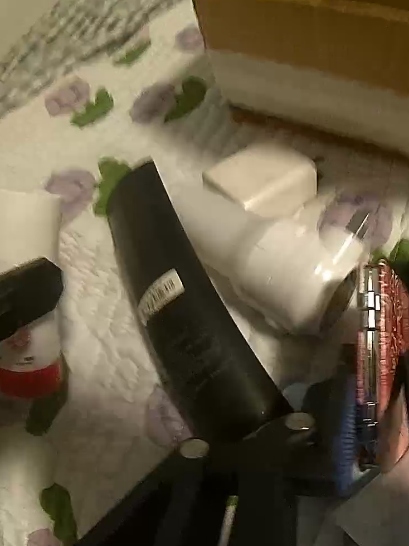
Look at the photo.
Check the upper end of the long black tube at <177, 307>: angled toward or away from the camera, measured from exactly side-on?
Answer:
Away
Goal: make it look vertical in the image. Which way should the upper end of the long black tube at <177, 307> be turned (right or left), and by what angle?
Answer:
Turn it right by 24 deg
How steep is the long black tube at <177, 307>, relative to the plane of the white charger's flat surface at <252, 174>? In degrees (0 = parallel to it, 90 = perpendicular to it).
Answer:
12 deg
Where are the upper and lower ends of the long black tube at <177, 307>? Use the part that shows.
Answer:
<128, 168> and <248, 437>
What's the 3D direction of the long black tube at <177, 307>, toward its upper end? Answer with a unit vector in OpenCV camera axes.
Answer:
x=-0.40, y=-0.77, z=0.50
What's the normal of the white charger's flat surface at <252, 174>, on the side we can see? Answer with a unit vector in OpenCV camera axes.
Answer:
x=-0.30, y=-0.60, z=-0.74
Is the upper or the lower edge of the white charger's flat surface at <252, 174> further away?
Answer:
Upper
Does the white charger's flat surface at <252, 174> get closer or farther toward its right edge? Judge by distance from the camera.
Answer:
Closer
